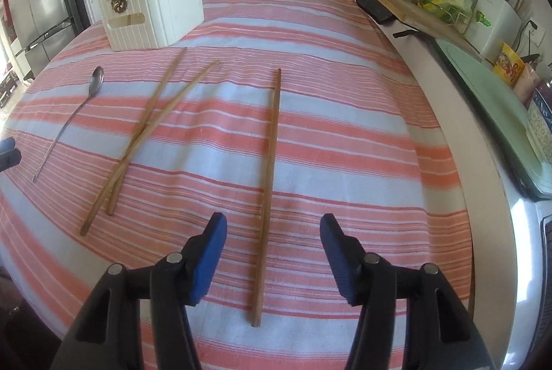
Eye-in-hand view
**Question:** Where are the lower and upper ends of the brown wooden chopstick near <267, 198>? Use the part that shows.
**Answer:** <255, 326> and <279, 69>

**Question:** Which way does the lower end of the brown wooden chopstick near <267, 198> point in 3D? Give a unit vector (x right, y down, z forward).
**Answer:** [-0.07, 0.90, -0.43]

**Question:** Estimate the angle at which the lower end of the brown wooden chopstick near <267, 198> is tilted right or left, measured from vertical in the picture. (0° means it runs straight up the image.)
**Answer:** 5 deg left

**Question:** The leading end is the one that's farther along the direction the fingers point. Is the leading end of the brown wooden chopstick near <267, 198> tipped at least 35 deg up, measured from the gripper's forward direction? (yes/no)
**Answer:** yes

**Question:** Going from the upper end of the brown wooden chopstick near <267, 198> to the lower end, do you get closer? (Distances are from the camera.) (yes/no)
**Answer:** yes

